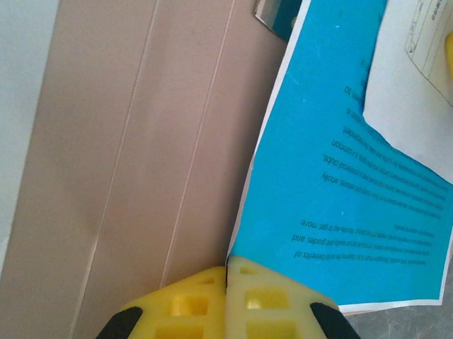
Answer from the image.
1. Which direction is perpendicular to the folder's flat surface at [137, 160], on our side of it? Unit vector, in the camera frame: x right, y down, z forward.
[0.53, 0.18, -0.83]
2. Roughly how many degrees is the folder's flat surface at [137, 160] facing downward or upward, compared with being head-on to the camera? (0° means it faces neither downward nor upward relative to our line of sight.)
Downward by 9°
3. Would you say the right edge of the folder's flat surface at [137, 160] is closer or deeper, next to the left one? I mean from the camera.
Deeper
